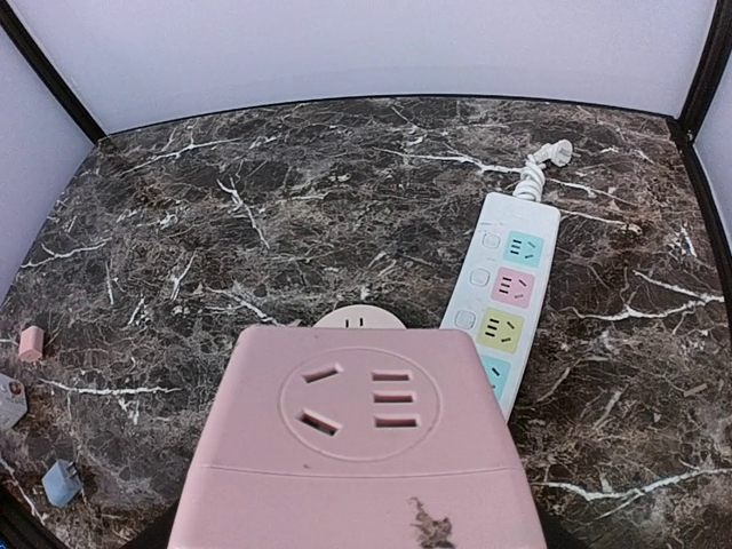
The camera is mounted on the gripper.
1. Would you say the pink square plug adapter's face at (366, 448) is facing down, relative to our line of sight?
No.
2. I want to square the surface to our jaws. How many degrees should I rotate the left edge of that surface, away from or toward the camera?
Turn it 2 degrees away from the camera.
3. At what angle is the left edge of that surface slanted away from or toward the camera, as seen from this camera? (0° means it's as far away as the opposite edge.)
4 degrees toward the camera.
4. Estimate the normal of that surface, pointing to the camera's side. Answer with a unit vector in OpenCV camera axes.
[0.04, -0.89, -0.46]
